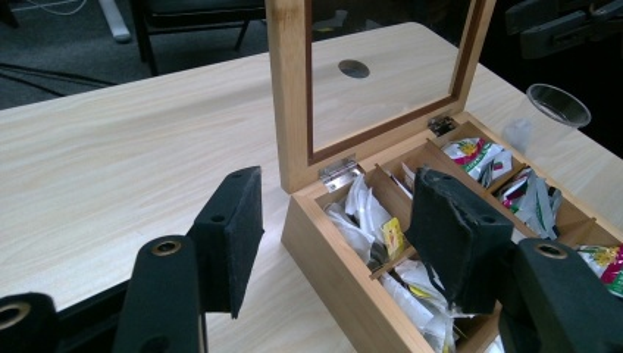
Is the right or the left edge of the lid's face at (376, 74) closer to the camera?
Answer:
the left edge
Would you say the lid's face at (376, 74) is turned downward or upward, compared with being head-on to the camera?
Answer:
downward
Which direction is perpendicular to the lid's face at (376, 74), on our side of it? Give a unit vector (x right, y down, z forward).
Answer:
(0.61, 0.42, -0.67)
